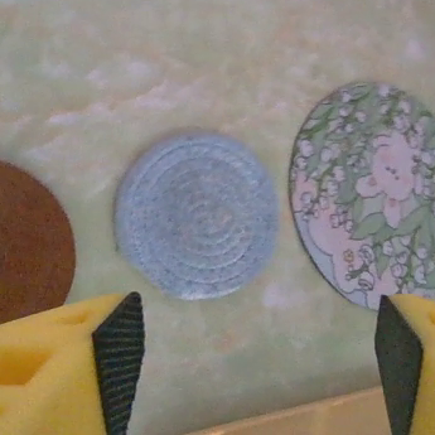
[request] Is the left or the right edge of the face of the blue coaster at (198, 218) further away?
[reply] the right edge
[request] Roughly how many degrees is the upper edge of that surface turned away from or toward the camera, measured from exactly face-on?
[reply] 2° away from the camera
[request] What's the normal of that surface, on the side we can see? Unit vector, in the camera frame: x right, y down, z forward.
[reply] x=0.39, y=-0.04, z=-0.92
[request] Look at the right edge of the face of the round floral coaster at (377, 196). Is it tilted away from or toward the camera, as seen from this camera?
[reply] away from the camera
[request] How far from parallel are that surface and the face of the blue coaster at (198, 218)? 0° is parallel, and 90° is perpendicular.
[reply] 0°
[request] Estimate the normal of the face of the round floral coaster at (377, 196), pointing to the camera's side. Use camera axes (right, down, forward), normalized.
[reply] x=0.39, y=-0.04, z=-0.92
